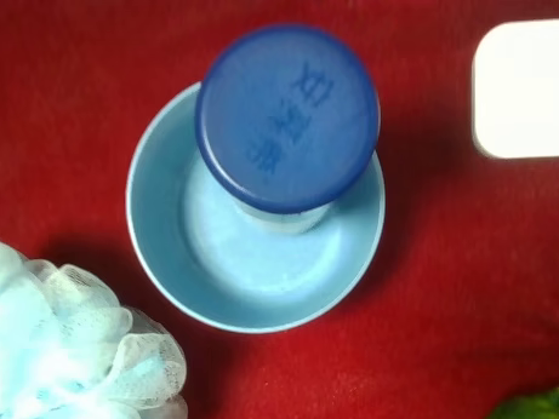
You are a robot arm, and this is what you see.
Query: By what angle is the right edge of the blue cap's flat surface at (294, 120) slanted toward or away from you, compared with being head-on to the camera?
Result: away from me by 2°
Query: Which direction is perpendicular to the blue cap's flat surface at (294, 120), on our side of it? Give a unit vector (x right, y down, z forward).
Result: [0.01, -0.04, -1.00]
